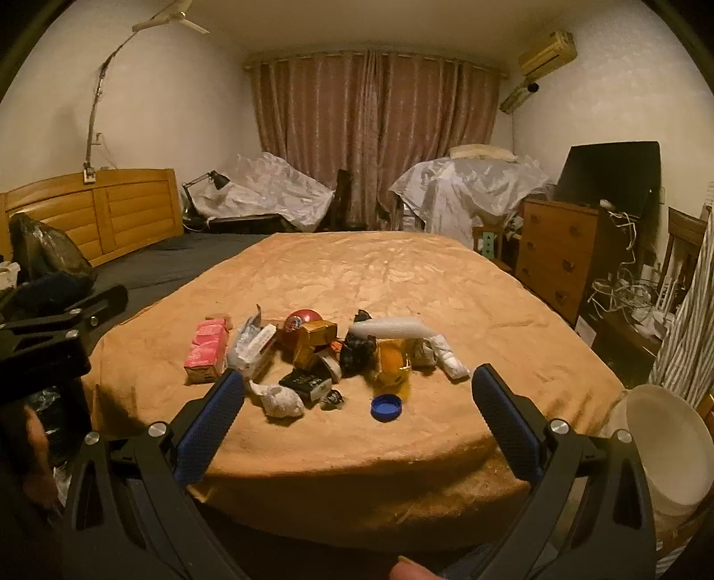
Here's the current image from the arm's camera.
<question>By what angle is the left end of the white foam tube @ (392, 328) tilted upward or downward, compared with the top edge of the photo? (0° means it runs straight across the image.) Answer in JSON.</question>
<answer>{"direction": "none", "degrees": 0}</answer>
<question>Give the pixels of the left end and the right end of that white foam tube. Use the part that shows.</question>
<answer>(349, 328) and (436, 328)</answer>
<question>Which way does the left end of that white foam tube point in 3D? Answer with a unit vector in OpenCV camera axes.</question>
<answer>(-1.00, -0.01, 0.03)</answer>
